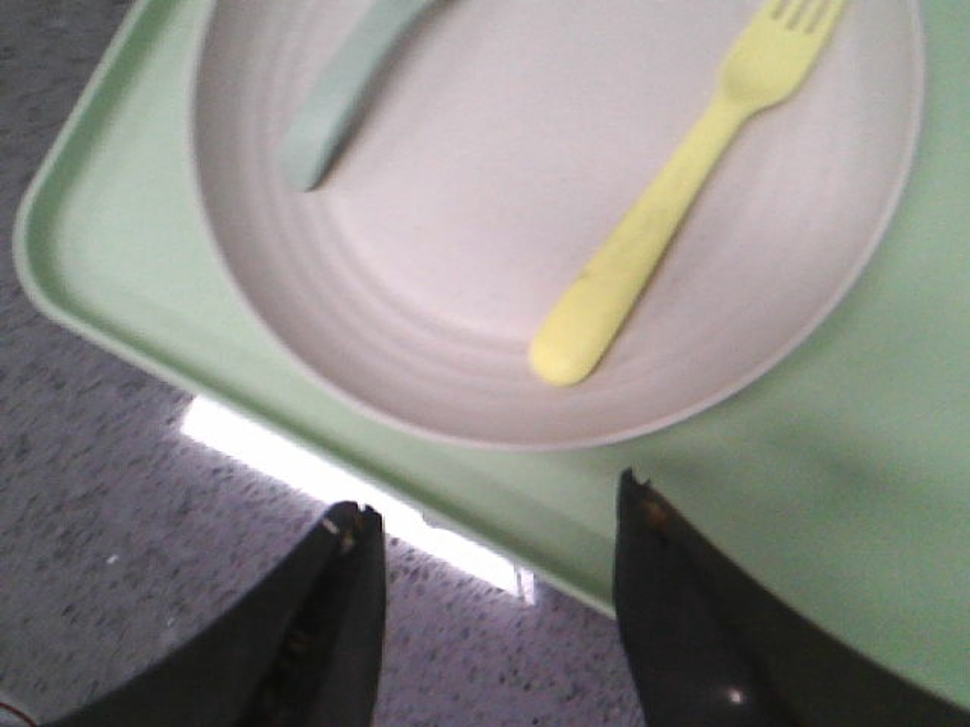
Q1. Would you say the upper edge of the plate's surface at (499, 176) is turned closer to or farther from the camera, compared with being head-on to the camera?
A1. Farther from the camera.

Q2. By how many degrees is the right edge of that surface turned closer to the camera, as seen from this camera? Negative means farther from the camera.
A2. 3

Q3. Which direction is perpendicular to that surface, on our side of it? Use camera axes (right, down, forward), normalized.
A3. [-0.07, -0.09, -0.99]

